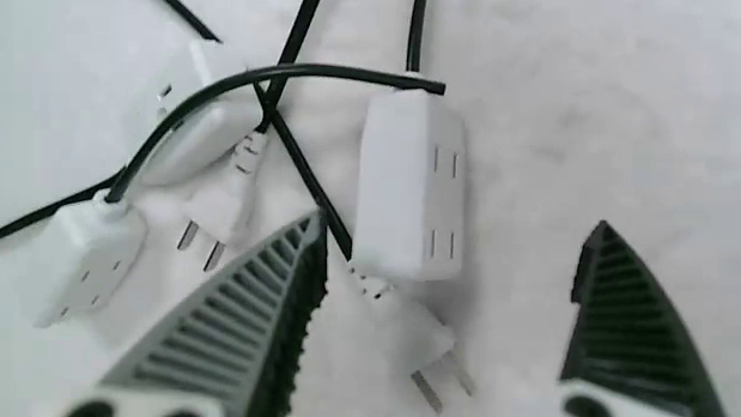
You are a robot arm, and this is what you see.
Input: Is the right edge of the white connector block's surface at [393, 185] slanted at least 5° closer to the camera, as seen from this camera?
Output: Yes
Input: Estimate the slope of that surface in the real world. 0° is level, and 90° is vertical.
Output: 16°
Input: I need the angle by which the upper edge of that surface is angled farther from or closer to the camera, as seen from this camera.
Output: Farther by 4°
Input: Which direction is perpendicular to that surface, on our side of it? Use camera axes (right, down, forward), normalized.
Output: (-0.48, -0.03, -0.88)
